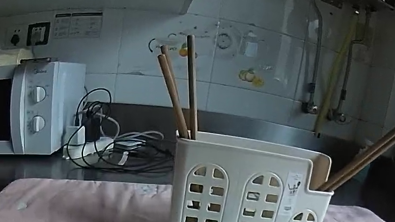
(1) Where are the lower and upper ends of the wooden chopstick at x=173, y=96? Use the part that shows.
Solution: x=185, y=139 and x=162, y=53
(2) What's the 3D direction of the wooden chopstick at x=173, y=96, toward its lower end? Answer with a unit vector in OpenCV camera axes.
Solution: (0.21, 0.92, 0.32)
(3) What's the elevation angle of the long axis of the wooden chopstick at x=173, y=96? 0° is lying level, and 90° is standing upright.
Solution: 65 degrees
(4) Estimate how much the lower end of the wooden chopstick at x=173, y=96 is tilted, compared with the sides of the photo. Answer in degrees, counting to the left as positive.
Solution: -15
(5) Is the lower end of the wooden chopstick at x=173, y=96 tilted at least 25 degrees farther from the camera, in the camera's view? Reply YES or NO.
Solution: NO
